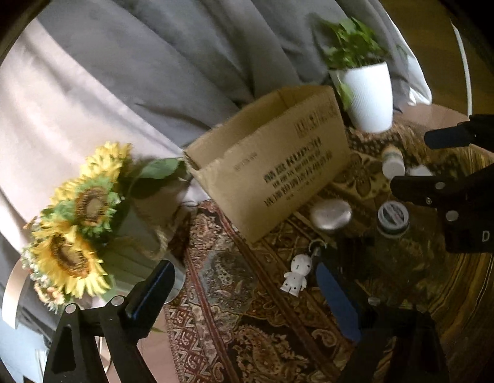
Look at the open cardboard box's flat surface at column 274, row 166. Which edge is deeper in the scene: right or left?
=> Right
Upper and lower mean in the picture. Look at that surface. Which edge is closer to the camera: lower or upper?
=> Upper
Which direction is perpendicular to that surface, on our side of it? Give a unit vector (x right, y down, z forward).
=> (0.40, 0.42, -0.82)
